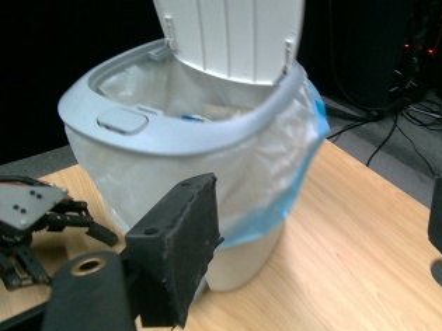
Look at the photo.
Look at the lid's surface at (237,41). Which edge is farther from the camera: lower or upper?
the lower edge
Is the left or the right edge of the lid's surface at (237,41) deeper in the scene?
the left edge
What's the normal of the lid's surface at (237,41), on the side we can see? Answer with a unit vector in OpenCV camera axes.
x=-0.54, y=0.58, z=-0.60
